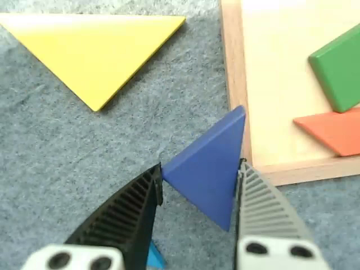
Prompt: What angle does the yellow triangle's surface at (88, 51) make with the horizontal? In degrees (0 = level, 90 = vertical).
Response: 2 deg

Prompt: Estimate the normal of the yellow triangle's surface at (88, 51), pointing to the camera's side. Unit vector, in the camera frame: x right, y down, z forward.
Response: x=-0.01, y=0.34, z=-0.94

